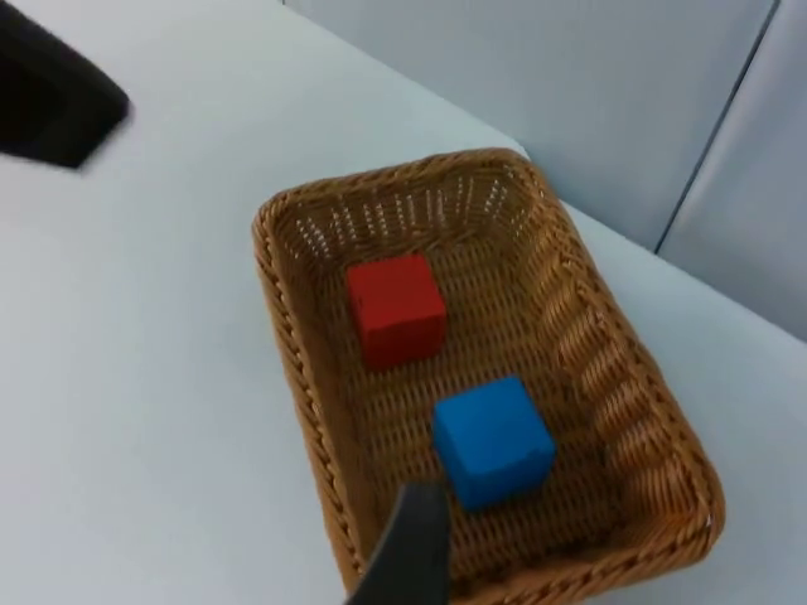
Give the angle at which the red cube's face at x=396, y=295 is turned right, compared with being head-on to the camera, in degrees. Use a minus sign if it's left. 2
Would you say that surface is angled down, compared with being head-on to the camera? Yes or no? no
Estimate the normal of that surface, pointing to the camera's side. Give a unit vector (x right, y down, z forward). [0.03, -0.59, -0.81]
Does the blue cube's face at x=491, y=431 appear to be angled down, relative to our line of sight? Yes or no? no
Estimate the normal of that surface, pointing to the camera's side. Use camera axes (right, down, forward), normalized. [0.01, -0.57, -0.82]
